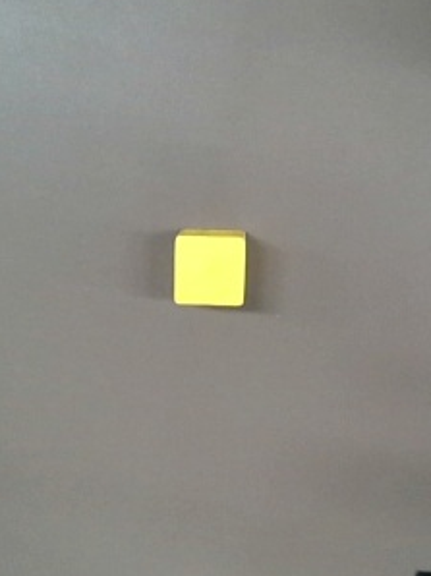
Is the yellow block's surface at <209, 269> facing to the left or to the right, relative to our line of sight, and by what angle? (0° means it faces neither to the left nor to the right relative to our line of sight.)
left by 4°
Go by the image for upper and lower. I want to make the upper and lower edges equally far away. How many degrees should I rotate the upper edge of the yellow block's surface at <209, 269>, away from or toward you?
turn it away from me by 8°
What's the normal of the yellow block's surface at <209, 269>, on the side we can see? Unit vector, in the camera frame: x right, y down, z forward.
[-0.06, 0.16, -0.99]
